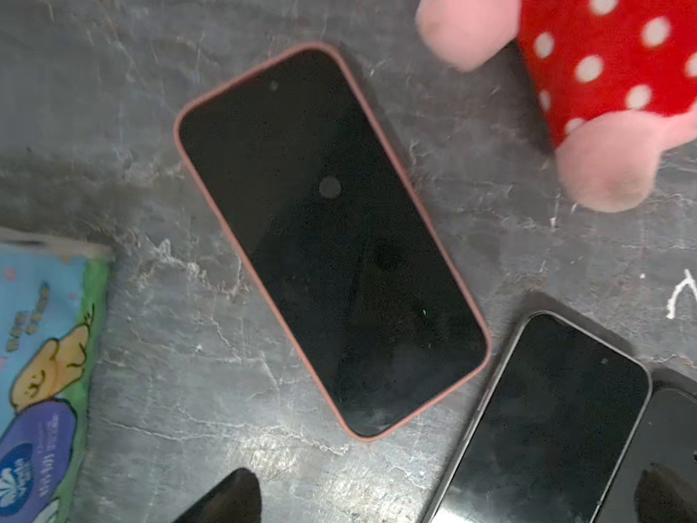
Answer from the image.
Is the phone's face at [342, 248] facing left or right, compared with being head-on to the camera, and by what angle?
Left by 5 degrees
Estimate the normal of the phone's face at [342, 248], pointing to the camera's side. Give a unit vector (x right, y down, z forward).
x=-0.07, y=-0.04, z=-1.00
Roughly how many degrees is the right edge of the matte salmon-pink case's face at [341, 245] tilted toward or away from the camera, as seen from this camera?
Toward by 5 degrees
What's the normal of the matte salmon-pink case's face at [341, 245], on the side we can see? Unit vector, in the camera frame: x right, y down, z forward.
x=-0.08, y=-0.03, z=-1.00
